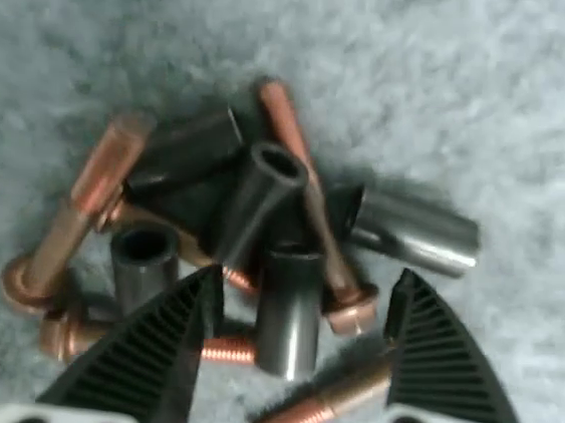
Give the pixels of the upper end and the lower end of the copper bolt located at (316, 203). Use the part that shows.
(272, 79) and (362, 332)
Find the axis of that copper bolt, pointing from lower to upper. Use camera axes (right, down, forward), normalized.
(-0.34, -0.92, -0.19)
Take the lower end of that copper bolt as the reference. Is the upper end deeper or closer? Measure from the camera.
closer
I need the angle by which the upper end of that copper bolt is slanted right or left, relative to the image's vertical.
left by 19 degrees
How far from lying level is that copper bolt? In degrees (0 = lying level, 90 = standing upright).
3 degrees
